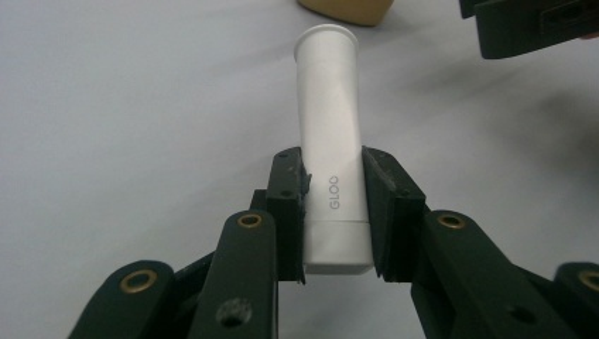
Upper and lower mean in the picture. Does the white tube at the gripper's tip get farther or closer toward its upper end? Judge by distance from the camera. farther
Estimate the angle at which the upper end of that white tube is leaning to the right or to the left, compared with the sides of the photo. to the left by 5°
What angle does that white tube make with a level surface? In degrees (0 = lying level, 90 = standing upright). 14°
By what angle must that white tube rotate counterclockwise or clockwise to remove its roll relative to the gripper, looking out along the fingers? turn it clockwise by 3°
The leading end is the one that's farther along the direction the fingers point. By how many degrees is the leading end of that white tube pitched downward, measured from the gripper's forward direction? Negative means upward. -52
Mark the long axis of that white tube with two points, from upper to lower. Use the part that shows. (321, 25) and (342, 273)
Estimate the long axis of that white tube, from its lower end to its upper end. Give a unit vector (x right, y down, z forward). x=-0.04, y=-0.93, z=0.35
